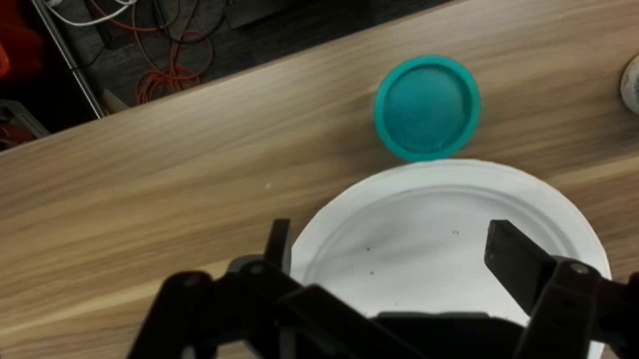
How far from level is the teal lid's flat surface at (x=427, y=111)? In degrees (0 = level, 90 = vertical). 1 degree
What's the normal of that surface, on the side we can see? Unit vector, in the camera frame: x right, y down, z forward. (-0.07, 0.26, -0.96)
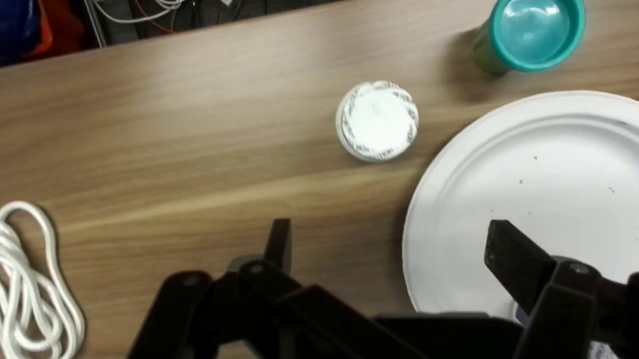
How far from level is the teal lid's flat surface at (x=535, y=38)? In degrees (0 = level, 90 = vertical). 1 degree
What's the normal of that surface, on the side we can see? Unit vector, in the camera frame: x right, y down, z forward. (-0.03, 0.13, -0.99)
